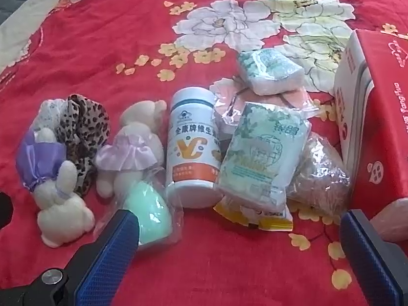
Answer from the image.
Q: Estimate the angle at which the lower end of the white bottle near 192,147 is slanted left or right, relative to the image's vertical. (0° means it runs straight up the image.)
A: 2° left
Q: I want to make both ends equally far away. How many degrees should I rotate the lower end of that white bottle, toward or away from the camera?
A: turn it 34° away from the camera
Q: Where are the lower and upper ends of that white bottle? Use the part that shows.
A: 191,208 and 195,87
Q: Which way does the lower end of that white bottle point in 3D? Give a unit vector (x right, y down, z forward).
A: [-0.01, 0.86, -0.52]
